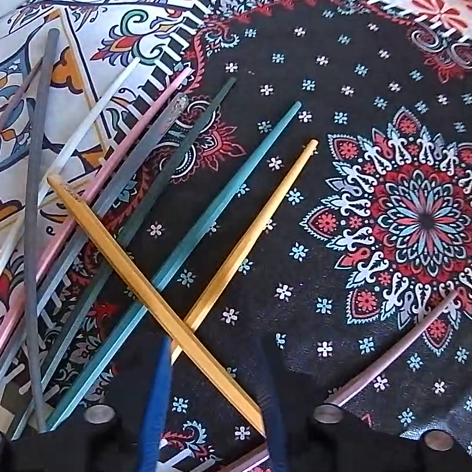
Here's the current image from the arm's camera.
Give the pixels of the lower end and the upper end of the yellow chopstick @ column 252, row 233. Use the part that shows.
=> column 187, row 327 and column 315, row 139
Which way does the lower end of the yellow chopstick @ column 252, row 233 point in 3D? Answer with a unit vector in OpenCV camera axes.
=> (-0.56, 0.80, -0.21)
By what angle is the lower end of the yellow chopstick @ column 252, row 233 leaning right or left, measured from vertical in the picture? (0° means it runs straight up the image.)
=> left by 34°
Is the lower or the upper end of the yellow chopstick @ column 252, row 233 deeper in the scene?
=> upper
